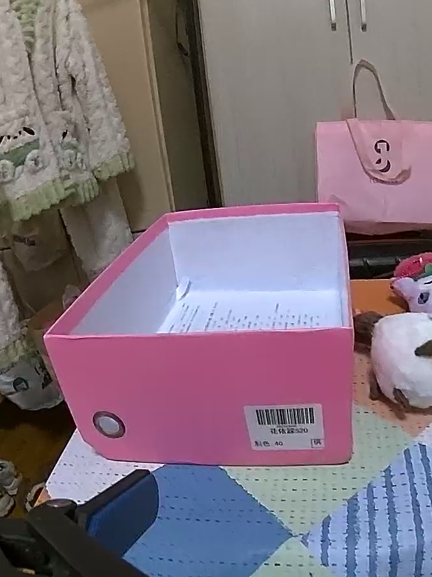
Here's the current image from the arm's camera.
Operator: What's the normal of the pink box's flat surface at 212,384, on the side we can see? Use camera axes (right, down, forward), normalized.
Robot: [-0.21, 0.42, -0.88]
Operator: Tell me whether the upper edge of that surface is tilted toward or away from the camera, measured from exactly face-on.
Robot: Toward the camera
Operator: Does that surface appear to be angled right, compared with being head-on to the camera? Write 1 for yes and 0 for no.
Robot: 0
